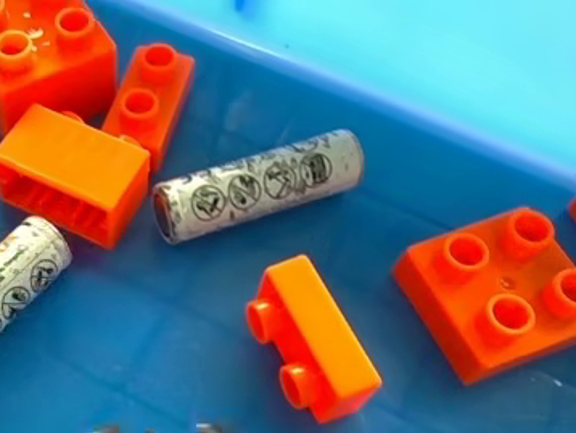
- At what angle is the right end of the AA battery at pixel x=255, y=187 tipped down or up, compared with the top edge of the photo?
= 17 degrees up
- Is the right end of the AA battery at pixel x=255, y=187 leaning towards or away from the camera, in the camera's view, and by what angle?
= 25 degrees away from the camera
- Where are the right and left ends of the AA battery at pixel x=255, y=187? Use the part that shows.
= x=363, y=154 and x=156, y=217
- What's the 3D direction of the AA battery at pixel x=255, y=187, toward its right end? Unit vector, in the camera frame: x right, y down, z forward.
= x=0.86, y=-0.25, z=0.45
